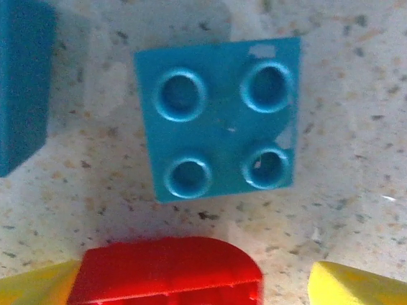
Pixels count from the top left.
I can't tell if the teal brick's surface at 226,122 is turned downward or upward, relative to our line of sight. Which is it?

Down

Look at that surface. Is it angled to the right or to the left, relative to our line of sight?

Right

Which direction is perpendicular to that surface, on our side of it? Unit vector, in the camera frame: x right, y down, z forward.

(0.09, 0.31, -0.95)

